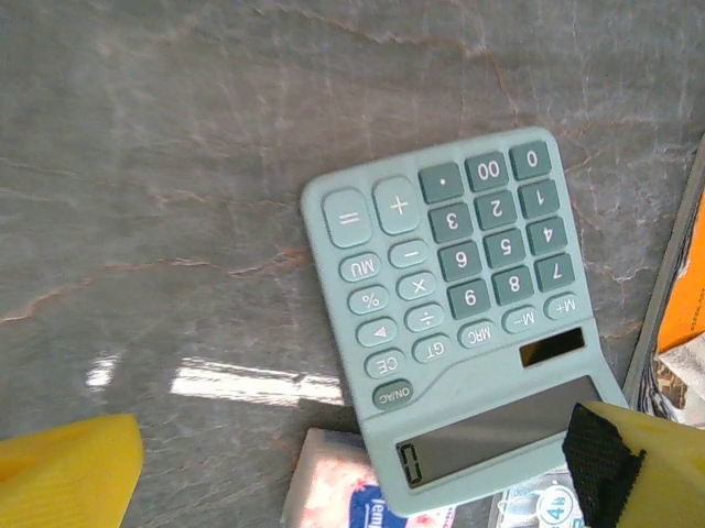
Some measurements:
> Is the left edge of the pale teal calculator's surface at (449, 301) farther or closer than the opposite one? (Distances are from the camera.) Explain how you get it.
Normal (right, down, forward): [0.19, 0.05, -0.98]
Result: Closer
